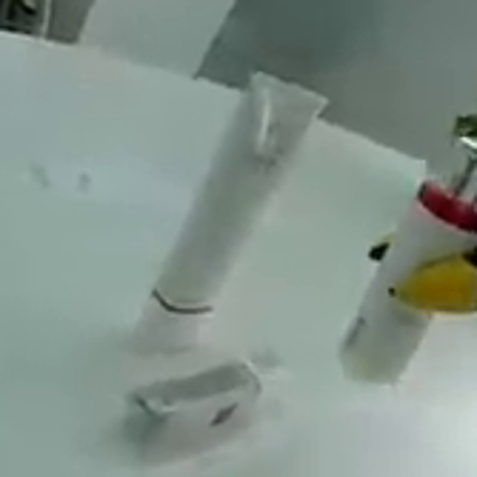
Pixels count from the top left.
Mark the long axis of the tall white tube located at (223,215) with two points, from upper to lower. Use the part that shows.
(291,81) and (158,350)

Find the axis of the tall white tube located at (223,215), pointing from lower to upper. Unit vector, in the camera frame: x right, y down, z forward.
(0.42, -0.83, -0.36)

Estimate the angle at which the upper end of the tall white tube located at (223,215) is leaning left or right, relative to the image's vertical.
Right by 26 degrees.

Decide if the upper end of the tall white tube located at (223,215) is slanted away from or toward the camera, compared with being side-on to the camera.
Toward.

